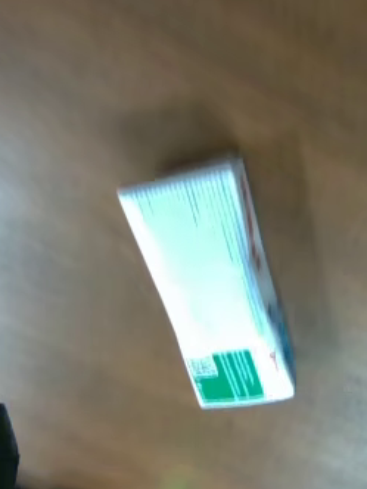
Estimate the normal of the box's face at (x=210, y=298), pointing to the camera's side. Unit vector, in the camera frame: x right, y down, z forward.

[-0.26, 0.38, -0.89]

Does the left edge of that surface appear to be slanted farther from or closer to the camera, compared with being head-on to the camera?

Farther.

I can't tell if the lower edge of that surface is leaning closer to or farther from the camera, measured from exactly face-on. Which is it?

Farther.

